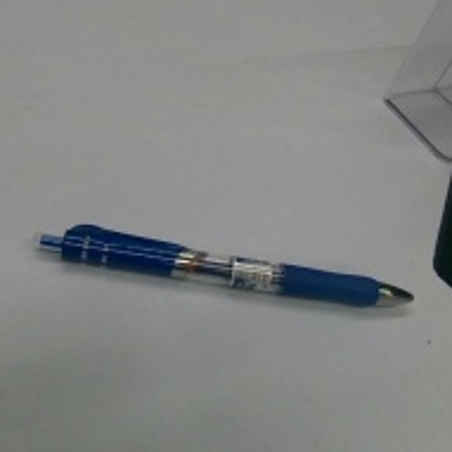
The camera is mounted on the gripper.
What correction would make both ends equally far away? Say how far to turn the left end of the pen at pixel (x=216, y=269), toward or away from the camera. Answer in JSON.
{"turn": "away", "degrees": 9}

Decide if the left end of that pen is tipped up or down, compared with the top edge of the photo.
up

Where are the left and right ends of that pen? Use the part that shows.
(x=38, y=237) and (x=412, y=302)

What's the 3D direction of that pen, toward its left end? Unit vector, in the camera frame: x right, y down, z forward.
[-0.97, -0.17, -0.15]

